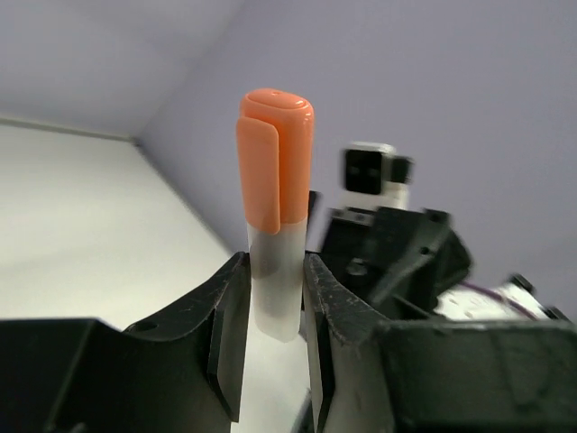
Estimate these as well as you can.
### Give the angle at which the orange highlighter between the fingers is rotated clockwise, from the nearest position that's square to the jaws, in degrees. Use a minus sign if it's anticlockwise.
2

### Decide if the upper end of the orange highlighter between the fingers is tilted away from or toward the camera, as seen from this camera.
Toward

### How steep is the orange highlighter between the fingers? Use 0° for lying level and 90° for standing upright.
46°

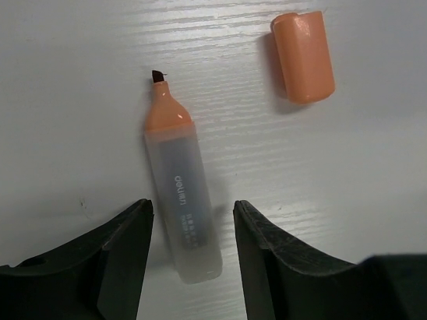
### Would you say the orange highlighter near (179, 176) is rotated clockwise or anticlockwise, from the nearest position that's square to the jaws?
Anticlockwise

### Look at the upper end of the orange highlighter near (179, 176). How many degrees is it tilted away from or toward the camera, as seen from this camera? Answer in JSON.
{"direction": "toward", "degrees": 12}

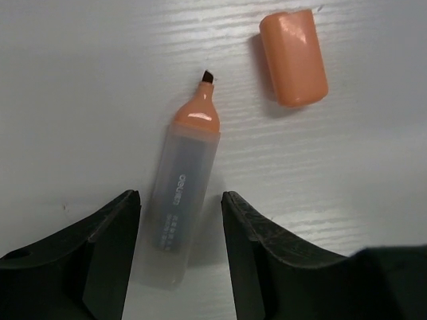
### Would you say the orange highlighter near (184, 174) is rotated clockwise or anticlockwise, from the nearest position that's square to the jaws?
Clockwise

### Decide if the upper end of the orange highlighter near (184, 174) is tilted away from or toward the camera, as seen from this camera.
Toward

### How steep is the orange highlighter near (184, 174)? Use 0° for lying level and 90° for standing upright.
4°

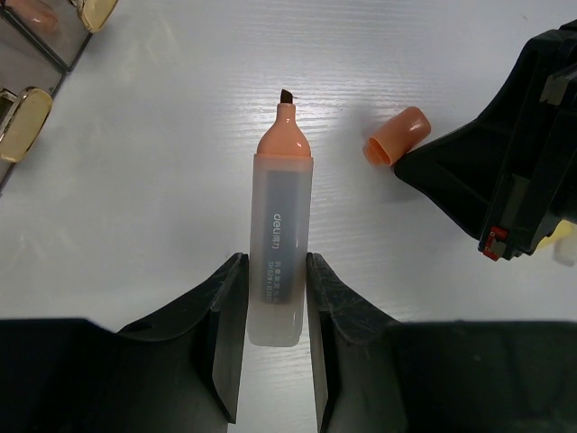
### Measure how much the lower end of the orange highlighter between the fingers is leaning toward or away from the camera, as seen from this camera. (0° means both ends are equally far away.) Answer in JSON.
{"direction": "away", "degrees": 4}

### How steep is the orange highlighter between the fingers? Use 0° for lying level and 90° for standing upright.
5°

